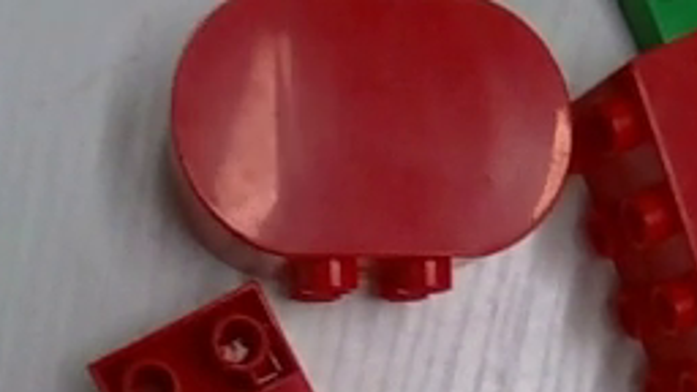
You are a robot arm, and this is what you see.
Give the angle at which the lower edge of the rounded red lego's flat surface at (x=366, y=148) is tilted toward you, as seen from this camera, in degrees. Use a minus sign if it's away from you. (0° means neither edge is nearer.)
12
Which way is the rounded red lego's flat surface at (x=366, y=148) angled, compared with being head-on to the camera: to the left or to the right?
right
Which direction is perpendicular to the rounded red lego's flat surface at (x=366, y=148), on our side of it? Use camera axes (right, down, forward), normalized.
[0.17, -0.17, -0.97]
